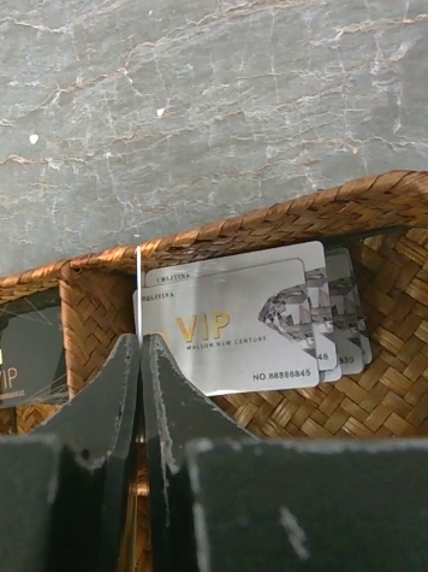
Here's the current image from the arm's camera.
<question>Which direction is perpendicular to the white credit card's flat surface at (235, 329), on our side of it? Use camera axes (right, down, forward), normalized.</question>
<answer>[-0.36, -0.12, -0.92]</answer>
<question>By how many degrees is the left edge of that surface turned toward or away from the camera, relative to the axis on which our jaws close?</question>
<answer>away by 28°</answer>
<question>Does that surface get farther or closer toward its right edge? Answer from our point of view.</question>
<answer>closer</answer>
